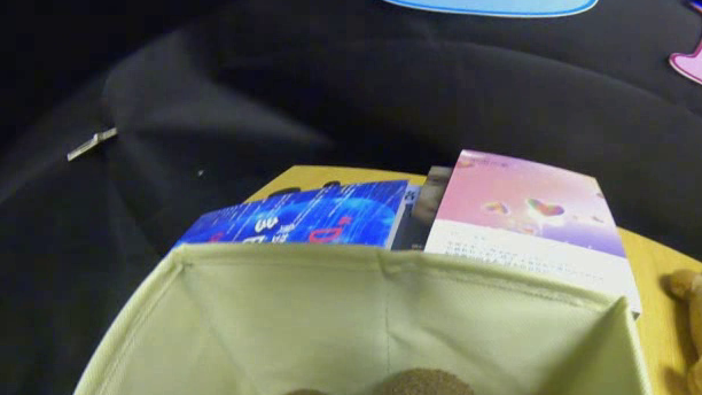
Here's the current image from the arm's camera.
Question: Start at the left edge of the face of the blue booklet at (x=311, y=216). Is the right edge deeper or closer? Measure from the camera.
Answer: Closer

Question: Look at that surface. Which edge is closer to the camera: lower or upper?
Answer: Lower

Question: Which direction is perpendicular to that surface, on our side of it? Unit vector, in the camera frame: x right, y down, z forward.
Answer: [-0.21, -0.85, -0.48]

